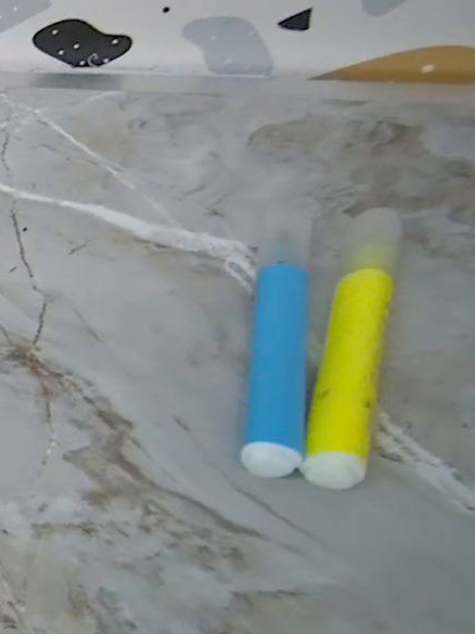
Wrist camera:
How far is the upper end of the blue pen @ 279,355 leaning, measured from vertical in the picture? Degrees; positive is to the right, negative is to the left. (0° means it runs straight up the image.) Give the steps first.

Ends: upper 284,230; lower 274,478
Result: 2

